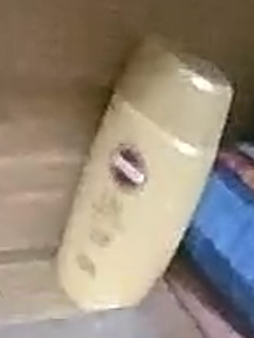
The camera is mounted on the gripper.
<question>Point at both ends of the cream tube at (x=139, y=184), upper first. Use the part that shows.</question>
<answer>(x=185, y=51) and (x=88, y=315)</answer>
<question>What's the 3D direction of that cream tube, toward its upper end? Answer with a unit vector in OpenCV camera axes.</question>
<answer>x=0.35, y=-0.87, z=-0.35</answer>
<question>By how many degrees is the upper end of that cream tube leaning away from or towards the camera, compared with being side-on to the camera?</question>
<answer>21 degrees towards the camera</answer>
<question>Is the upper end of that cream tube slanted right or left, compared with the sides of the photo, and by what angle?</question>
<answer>20 degrees right</answer>
